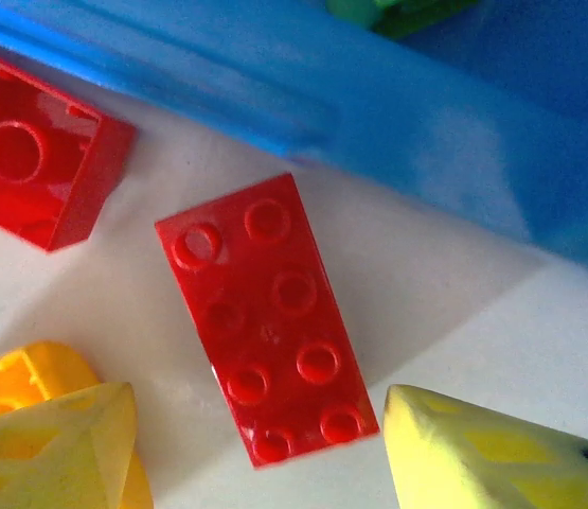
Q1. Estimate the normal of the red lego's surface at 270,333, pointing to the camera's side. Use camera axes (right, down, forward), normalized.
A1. x=0.04, y=0.19, z=-0.98

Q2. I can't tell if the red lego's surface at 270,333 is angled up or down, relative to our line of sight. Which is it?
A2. down

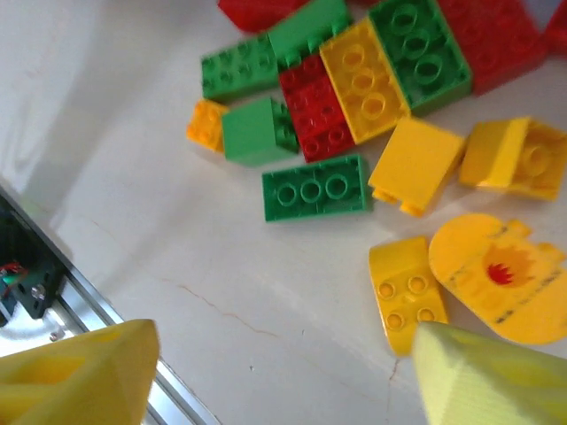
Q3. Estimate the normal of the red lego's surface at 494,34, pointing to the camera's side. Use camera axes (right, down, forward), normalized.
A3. x=-0.46, y=-0.04, z=-0.89

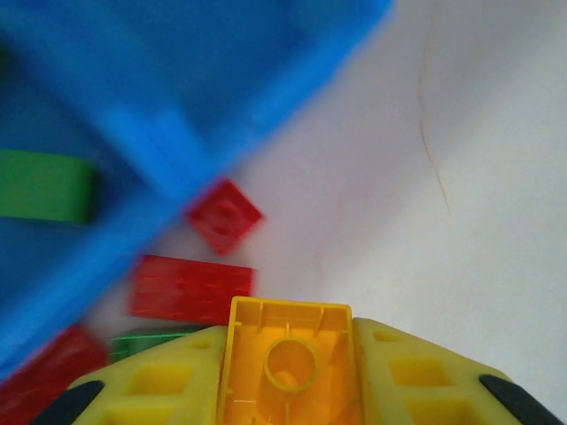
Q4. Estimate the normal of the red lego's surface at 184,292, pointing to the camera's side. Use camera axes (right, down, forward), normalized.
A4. x=0.19, y=-0.19, z=-0.96

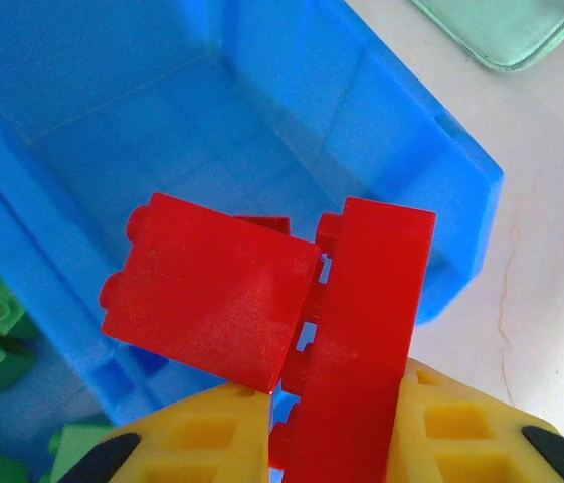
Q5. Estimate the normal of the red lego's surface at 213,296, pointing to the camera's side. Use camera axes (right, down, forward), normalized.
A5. x=-0.11, y=-0.11, z=-0.99

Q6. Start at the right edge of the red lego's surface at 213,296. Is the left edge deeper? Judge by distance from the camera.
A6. yes

